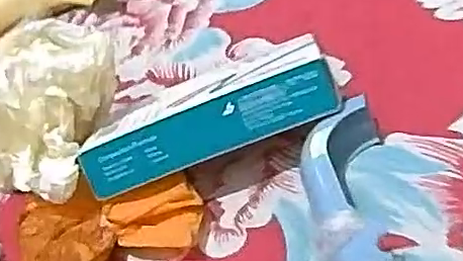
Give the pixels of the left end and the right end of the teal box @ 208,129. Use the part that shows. 84,178 and 334,83
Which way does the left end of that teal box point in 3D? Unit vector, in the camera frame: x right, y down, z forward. (-0.93, 0.34, 0.14)
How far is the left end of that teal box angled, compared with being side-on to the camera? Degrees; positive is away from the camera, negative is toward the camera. 10
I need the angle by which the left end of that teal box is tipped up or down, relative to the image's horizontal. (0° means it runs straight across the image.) 21 degrees down
